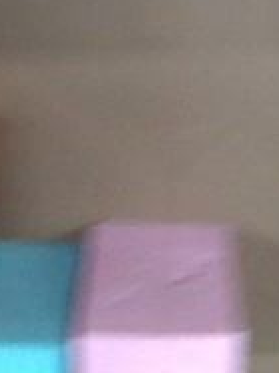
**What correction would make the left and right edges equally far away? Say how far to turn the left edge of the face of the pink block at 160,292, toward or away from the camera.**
Turn it 2 degrees toward the camera.

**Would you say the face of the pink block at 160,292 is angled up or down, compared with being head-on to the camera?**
Up.

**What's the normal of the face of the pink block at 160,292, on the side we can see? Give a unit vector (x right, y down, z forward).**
(-0.03, -0.83, -0.56)

